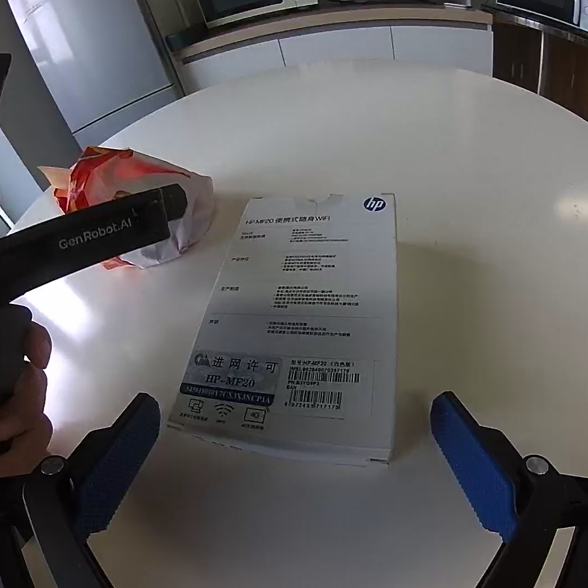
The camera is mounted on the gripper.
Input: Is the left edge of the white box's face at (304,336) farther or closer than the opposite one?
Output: Farther
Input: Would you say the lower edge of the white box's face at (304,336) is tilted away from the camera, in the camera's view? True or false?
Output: False
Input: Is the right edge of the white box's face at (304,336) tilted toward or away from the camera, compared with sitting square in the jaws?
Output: Toward
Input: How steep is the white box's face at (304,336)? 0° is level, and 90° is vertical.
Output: 2°
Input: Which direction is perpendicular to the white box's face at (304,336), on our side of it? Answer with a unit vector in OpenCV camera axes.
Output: (-0.23, -0.57, -0.79)
